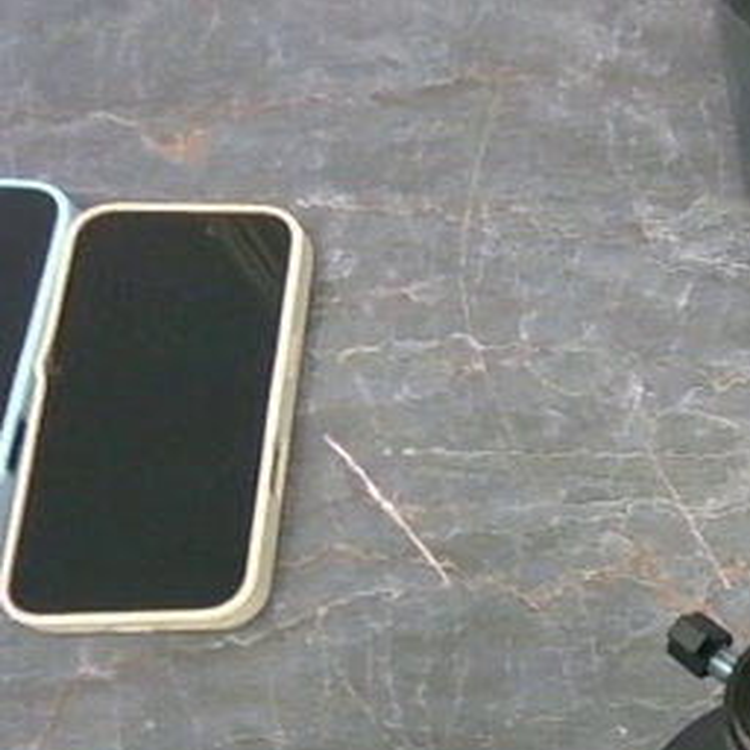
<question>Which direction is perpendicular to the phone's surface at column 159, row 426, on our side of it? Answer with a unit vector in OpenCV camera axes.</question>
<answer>[-0.32, -0.52, -0.79]</answer>
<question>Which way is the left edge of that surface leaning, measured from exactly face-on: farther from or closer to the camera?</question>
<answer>Farther</answer>
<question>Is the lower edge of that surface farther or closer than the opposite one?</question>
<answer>Closer</answer>
